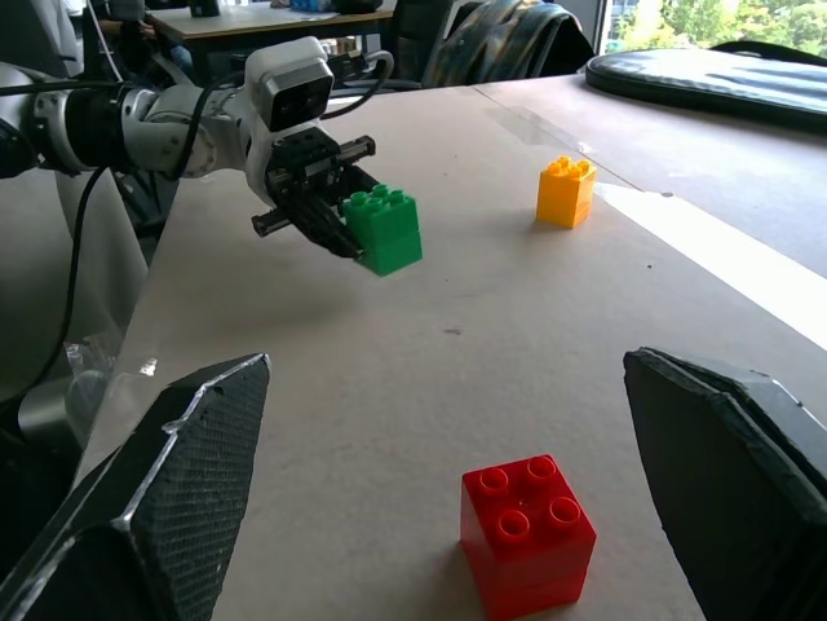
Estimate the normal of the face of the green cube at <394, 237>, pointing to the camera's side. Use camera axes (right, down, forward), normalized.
[0.47, 0.49, -0.74]

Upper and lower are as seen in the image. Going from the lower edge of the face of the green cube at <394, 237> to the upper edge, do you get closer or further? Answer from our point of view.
Closer.

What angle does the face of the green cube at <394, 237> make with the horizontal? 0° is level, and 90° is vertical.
89 deg.

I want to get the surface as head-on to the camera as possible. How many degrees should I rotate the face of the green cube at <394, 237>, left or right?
Turn it left by 29 deg.

